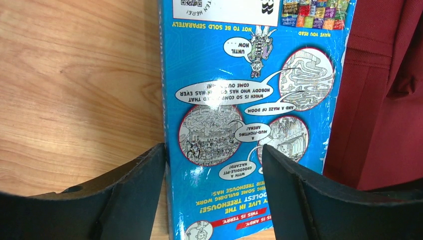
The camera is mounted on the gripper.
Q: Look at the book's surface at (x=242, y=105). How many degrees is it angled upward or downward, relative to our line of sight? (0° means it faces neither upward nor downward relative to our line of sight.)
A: Downward by 14 deg
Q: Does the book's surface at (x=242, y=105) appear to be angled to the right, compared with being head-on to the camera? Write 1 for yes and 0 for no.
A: 1
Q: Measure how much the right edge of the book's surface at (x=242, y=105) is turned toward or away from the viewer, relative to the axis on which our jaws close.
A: Away from the viewer by 20 deg
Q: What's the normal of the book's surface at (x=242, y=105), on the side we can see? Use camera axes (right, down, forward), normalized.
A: x=0.32, y=0.28, z=-0.90
